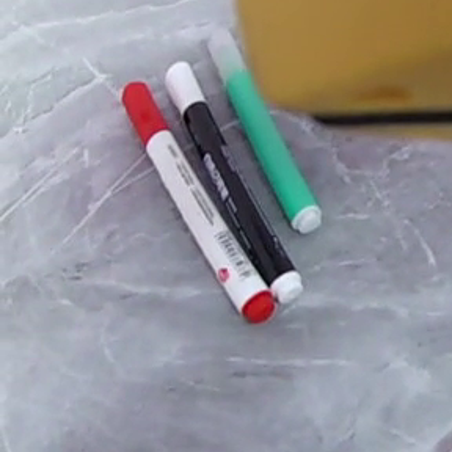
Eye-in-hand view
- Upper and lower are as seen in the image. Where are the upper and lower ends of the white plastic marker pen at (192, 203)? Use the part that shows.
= (129, 84) and (266, 318)
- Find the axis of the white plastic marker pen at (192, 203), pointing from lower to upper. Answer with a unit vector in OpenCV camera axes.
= x=-0.50, y=-0.72, z=0.48
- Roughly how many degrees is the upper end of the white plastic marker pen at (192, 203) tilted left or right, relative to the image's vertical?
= left by 30°
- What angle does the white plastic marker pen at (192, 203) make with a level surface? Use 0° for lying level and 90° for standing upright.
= 0°
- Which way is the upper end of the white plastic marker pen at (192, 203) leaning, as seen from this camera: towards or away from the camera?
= away from the camera
